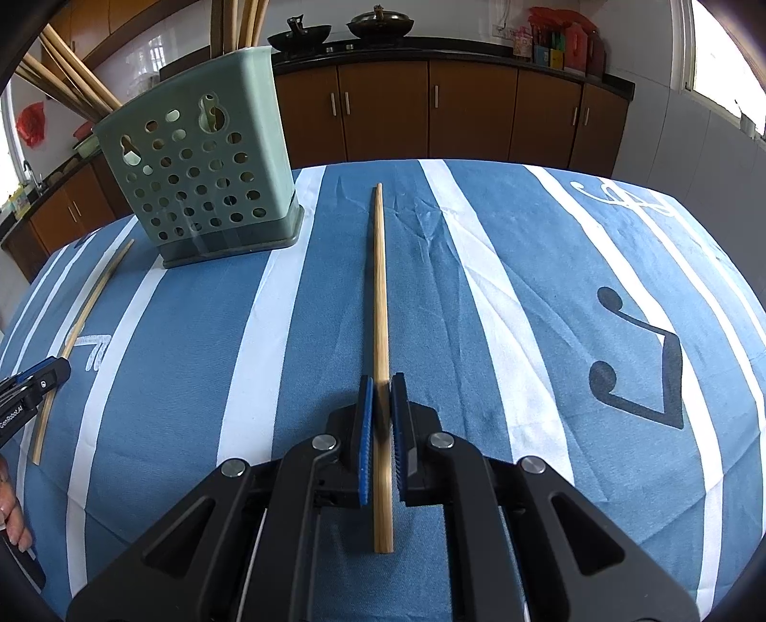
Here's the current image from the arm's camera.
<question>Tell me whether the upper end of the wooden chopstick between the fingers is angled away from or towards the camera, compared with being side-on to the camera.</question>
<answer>away</answer>
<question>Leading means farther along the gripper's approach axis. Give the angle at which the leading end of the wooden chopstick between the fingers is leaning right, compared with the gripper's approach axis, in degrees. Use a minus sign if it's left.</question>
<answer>-1</answer>
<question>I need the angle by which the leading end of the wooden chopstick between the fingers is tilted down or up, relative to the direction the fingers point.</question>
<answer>35 degrees up</answer>
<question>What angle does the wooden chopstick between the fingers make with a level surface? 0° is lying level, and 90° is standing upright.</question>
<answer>0 degrees</answer>
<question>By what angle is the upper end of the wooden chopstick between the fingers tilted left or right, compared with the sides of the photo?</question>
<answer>1 degree left</answer>
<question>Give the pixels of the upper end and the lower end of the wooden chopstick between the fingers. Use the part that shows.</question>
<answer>(378, 183) and (384, 553)</answer>
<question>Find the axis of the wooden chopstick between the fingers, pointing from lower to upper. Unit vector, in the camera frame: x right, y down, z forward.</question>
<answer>x=-0.02, y=-0.77, z=0.64</answer>
